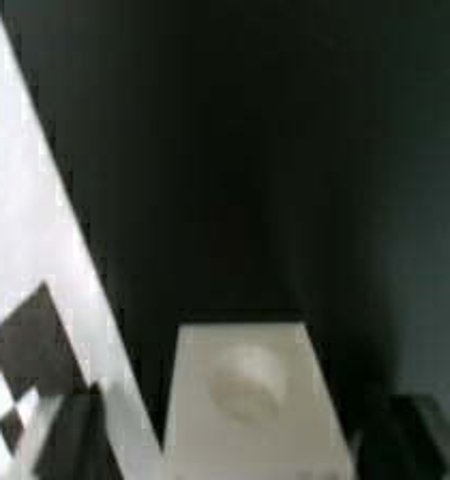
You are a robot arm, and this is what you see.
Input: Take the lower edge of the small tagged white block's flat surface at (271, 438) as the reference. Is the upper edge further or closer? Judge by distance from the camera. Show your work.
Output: Normal (right, down, forward): [-0.01, -0.96, -0.28]
Result: further
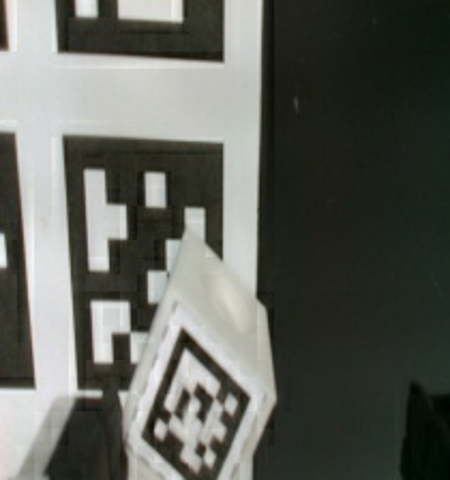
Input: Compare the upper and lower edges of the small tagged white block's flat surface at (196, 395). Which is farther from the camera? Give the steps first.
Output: Normal (right, down, forward): [-0.03, 0.28, -0.96]
Result: lower
